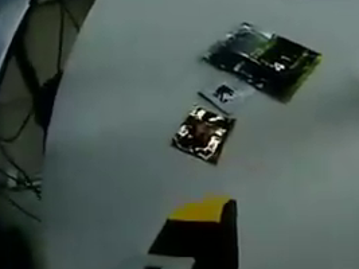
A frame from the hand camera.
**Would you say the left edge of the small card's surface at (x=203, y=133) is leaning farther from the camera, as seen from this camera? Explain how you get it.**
Normal (right, down, forward): (-0.24, -0.60, -0.76)
Result: yes

